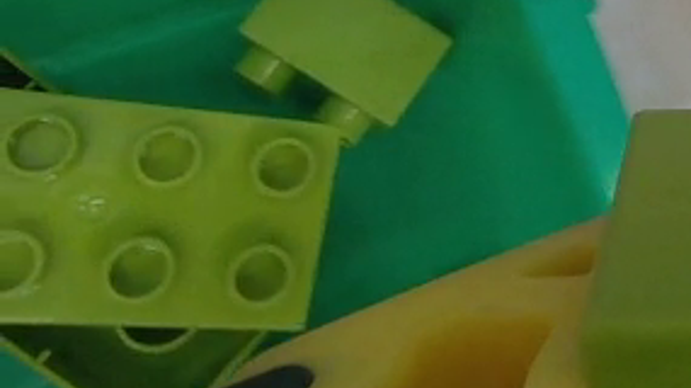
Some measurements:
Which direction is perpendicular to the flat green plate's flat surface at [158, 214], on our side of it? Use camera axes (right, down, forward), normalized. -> [0.12, -0.03, -0.99]
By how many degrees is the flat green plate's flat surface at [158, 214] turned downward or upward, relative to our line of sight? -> 1° upward
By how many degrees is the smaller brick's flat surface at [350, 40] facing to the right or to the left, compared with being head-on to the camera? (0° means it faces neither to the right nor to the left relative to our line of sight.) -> 4° to the right
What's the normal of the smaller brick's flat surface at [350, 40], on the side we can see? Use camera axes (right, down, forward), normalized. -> [0.06, 0.07, -1.00]
